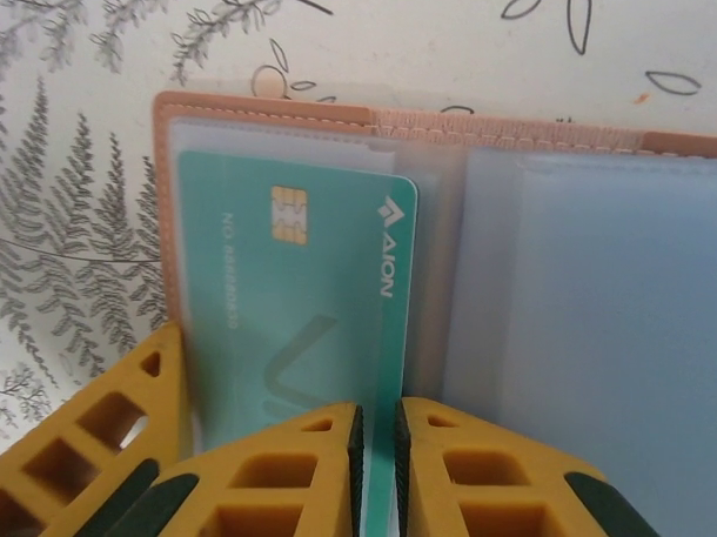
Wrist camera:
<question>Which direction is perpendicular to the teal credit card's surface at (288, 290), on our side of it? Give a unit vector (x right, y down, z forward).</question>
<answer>x=-0.44, y=0.24, z=-0.87</answer>
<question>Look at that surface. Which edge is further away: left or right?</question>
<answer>left</answer>
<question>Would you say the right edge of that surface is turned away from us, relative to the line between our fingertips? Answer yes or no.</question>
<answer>no</answer>
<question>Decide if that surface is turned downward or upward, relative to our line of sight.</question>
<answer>down</answer>
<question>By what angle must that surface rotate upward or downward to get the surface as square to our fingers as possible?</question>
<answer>turn it 13 degrees down</answer>
